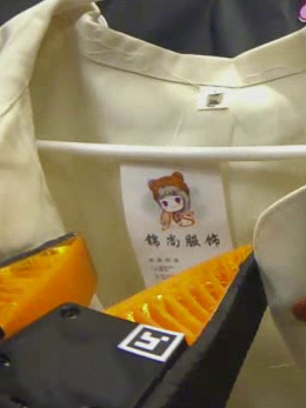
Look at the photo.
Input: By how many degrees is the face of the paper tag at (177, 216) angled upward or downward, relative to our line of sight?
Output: 16° downward.
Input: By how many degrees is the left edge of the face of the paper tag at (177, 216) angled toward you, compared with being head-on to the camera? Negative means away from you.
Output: -7
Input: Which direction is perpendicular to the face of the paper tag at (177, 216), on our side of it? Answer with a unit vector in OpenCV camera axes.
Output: x=-0.18, y=0.23, z=-0.96
